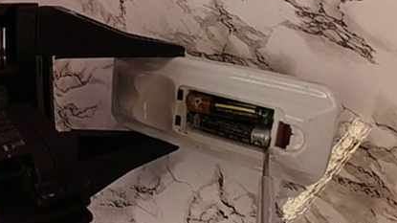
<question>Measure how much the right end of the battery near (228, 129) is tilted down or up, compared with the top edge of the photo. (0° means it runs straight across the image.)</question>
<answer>Down by 14°</answer>
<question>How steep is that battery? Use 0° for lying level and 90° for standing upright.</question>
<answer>13°</answer>
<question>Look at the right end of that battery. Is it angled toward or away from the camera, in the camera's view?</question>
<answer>Toward</answer>
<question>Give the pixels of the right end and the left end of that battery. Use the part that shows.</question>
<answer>(270, 139) and (187, 119)</answer>
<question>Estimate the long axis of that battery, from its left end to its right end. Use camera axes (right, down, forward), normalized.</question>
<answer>x=0.85, y=0.19, z=-0.50</answer>
